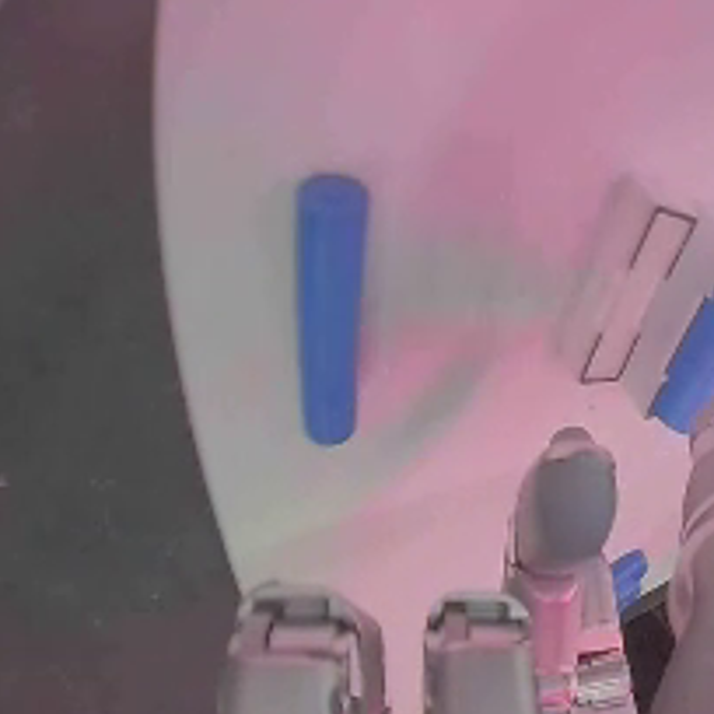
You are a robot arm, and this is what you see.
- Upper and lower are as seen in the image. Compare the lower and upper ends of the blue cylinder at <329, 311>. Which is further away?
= lower
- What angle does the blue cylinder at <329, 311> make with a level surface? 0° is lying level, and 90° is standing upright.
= 1 degree
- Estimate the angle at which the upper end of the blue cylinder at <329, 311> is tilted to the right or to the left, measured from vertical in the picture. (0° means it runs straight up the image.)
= 0 degrees
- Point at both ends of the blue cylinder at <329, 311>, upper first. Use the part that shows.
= <334, 176> and <334, 443>
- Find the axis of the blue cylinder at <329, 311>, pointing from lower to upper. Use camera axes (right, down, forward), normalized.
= [0.00, -0.79, -0.62]
